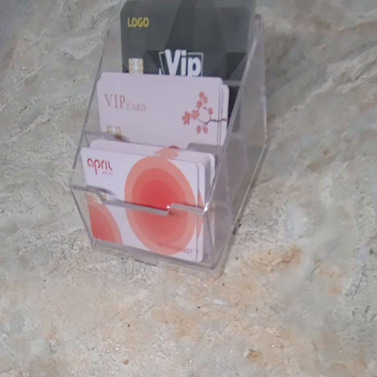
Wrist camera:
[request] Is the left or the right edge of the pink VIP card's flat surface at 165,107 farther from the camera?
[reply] The left edge
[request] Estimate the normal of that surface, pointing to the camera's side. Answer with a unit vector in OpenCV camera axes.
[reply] x=-0.46, y=-0.01, z=-0.89
